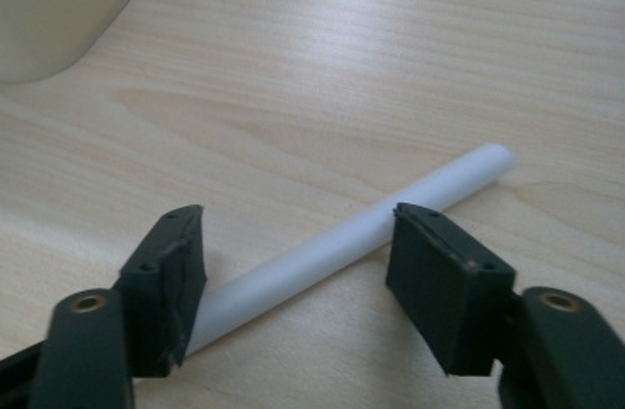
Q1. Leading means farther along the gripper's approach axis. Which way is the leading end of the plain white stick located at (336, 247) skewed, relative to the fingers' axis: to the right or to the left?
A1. Right.

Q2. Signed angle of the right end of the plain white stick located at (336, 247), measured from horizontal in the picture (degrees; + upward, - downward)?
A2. 30

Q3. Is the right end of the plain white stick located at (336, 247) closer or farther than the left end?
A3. Farther.

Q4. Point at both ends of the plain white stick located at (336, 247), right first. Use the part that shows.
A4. (507, 148) and (180, 336)

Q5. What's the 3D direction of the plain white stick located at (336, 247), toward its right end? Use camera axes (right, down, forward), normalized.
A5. [0.83, -0.45, 0.33]

